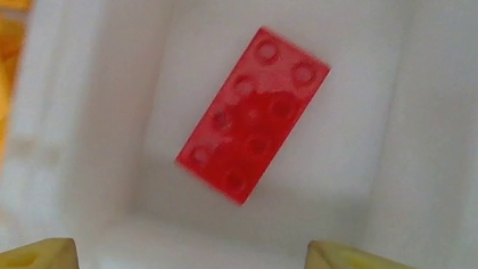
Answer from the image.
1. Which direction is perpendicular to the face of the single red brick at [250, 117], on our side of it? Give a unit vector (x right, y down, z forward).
[-0.01, 0.00, -1.00]
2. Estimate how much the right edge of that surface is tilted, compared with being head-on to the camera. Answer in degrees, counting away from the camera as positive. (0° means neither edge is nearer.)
1
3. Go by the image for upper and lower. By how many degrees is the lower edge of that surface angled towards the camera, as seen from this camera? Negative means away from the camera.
2
